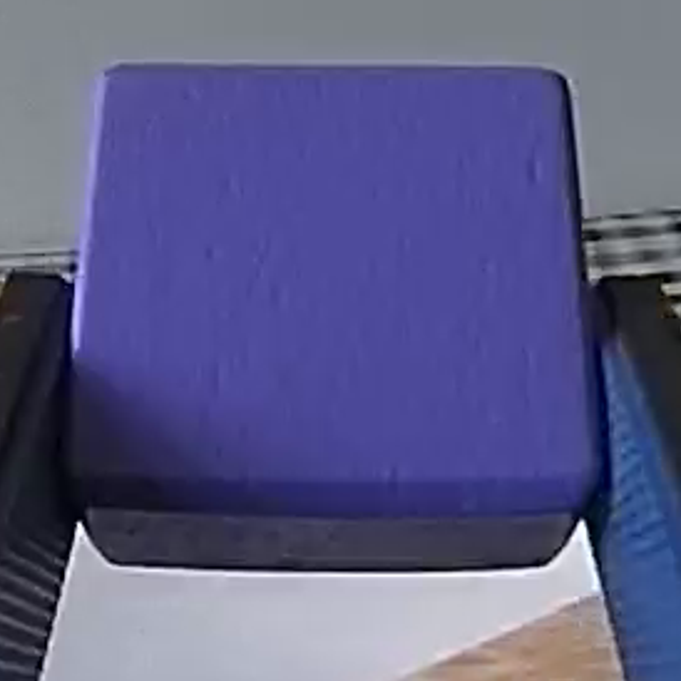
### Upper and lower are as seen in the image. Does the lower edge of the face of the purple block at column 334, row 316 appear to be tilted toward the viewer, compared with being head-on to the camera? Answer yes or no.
yes

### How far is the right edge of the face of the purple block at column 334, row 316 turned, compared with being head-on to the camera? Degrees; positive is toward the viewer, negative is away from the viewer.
1

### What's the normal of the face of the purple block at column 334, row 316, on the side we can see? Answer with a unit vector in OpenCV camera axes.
[-0.01, -0.37, -0.93]

